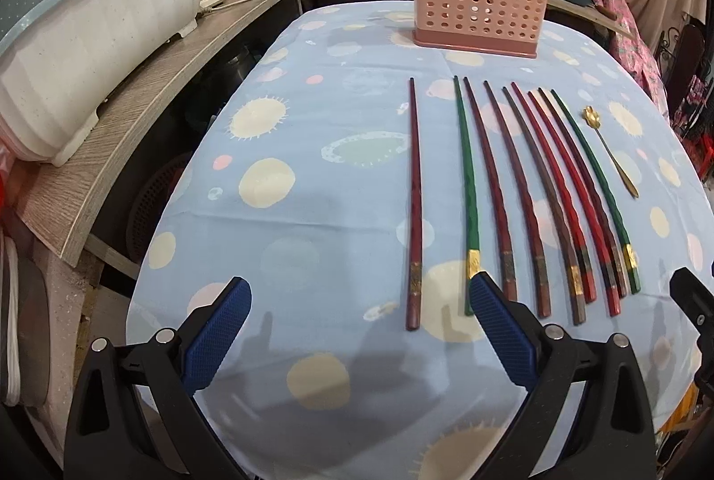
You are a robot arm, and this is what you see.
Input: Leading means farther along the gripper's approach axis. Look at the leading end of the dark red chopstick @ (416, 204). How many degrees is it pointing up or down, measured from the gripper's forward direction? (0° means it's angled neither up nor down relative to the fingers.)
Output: 41° up.
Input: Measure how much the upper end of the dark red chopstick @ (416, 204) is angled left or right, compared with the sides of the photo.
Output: 0°.
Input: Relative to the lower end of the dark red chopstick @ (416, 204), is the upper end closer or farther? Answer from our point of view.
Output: Farther.
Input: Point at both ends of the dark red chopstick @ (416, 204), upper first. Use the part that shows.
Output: (411, 78) and (412, 330)
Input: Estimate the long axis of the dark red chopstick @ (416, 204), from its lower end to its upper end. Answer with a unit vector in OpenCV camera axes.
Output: (0.11, -0.90, 0.42)
